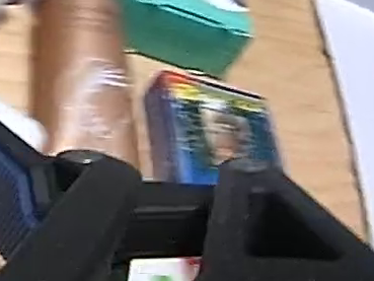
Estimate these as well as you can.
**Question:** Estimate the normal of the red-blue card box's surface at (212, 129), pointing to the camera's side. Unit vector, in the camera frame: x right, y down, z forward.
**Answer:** [0.55, -0.57, -0.62]

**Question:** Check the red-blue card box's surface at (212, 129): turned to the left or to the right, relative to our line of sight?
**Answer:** Right

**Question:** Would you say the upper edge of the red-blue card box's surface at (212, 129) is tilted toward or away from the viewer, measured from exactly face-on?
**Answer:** Away

